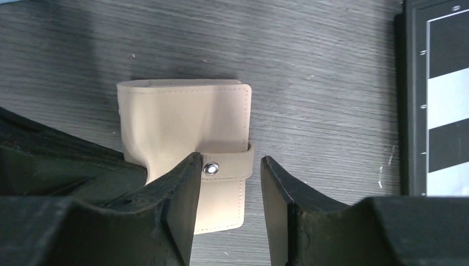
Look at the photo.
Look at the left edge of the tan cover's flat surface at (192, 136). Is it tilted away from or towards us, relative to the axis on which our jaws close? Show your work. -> Normal (right, down, forward): x=0.23, y=0.33, z=-0.92
Line between the fingertips: x=1.00, y=0.01, z=-0.01
Result: Towards.
